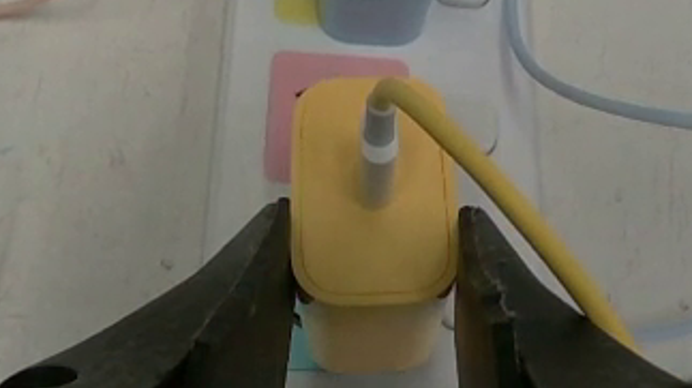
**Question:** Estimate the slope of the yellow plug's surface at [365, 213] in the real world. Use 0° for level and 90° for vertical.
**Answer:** 8 degrees.

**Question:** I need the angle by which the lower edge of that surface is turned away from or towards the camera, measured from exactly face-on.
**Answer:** Towards the camera by 13 degrees.

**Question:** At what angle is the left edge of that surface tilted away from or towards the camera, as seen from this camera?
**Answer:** Away from the camera by 1 degree.

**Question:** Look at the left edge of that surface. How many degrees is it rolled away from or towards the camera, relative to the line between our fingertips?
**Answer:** Towards the camera by 2 degrees.

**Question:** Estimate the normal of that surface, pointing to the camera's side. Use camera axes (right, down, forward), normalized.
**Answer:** (-0.03, -0.25, -0.97)

